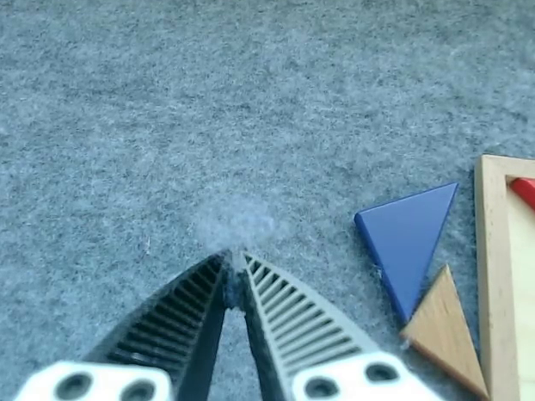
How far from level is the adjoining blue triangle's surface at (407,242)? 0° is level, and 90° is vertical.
3 degrees

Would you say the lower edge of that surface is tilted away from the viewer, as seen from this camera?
no

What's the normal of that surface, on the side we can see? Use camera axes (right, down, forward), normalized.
(0.01, -0.39, -0.92)

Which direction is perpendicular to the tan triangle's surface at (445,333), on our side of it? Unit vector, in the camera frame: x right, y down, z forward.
(-0.03, -0.41, -0.91)

